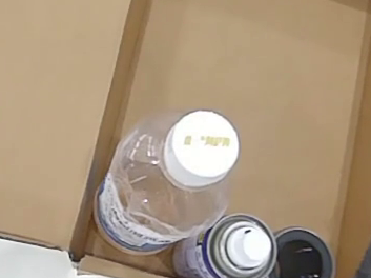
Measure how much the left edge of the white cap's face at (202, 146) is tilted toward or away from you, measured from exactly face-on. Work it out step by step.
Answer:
Normal (right, down, forward): (0.20, -0.28, -0.94)
Result: toward by 14 deg
